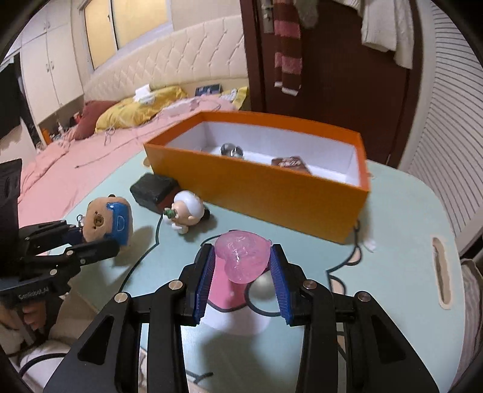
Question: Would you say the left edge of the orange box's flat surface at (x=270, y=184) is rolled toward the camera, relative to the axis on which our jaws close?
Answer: No.

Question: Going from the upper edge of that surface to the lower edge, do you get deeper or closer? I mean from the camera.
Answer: Deeper.

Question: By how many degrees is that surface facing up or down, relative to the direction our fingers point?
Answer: Down by 32°.

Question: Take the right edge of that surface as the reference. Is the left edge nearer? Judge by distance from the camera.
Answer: No.

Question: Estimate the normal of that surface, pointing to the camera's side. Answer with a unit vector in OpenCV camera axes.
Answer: x=-0.43, y=0.64, z=-0.64

